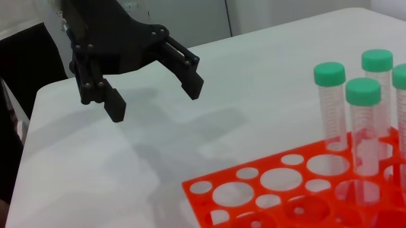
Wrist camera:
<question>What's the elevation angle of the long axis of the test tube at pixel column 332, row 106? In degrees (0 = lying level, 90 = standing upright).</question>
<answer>82°</answer>
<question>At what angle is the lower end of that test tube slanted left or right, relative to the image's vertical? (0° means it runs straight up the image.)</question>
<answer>right by 5°</answer>
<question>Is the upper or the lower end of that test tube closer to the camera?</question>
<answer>upper</answer>
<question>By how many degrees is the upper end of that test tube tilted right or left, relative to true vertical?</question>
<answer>left by 2°</answer>
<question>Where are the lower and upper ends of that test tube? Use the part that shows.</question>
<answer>column 337, row 150 and column 328, row 62</answer>
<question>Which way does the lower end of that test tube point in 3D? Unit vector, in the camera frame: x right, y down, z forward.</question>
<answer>(0.20, 0.80, 0.57)</answer>
